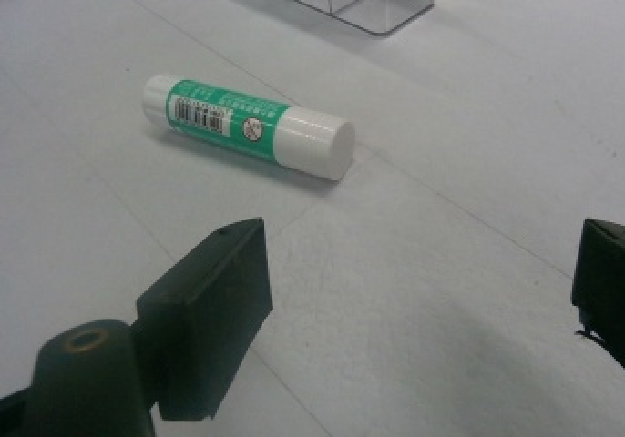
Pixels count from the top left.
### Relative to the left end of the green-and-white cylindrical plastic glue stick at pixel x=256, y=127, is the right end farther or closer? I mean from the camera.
Closer

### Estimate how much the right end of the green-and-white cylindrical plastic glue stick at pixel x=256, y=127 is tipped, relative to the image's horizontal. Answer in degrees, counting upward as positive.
-16

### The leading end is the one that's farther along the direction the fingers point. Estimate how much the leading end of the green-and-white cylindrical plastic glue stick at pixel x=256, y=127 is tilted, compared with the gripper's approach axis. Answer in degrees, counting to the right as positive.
-71

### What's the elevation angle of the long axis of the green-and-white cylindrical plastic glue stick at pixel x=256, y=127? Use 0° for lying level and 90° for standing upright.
1 degree

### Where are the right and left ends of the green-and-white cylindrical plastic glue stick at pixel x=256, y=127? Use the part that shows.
x=352, y=154 and x=143, y=94

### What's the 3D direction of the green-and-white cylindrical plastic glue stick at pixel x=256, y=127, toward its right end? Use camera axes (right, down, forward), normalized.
[0.87, 0.30, -0.40]

